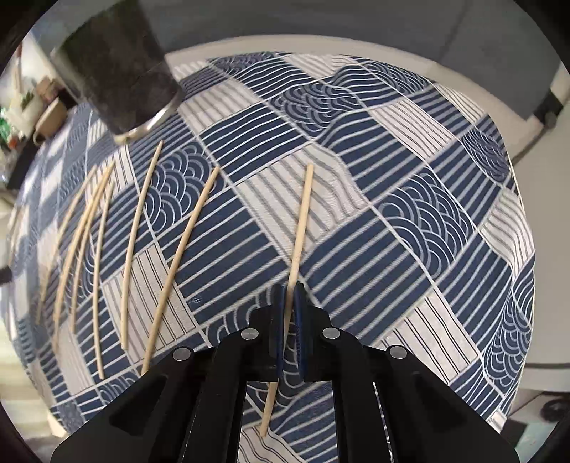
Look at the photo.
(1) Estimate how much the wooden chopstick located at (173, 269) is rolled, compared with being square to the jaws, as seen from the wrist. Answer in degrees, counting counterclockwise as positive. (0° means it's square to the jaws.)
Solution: -20
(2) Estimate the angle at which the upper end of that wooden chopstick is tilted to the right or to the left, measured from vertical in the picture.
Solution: 19 degrees to the right
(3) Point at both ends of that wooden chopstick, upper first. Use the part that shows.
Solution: (218, 166) and (144, 375)
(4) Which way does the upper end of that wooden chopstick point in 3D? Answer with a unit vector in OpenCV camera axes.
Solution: [0.30, -0.91, 0.29]
